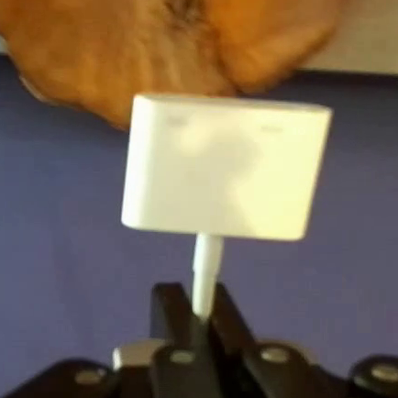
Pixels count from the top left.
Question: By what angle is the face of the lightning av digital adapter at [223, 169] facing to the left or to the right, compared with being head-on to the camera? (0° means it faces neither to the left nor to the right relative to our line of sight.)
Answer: to the right by 9°

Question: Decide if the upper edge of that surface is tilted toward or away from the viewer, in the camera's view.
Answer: toward the viewer

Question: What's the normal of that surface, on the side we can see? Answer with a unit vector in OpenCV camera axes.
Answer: [0.11, 0.28, -0.95]

